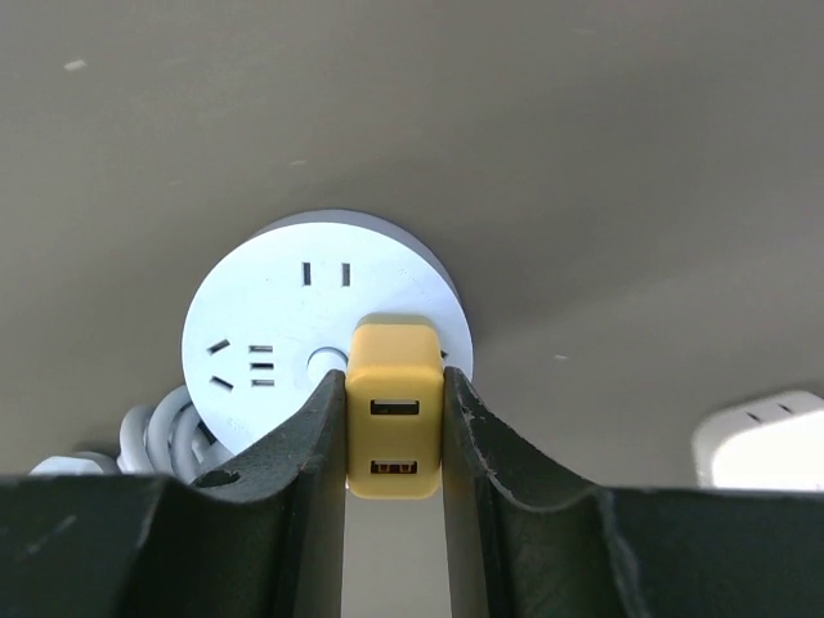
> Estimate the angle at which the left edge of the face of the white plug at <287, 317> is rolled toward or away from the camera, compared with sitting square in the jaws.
away by 2 deg
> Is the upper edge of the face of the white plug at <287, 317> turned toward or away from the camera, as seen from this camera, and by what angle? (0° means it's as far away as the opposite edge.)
toward by 19 deg
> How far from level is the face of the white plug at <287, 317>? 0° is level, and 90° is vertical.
2 deg
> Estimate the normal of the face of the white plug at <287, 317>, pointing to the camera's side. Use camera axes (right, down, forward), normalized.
x=-0.03, y=0.30, z=-0.95
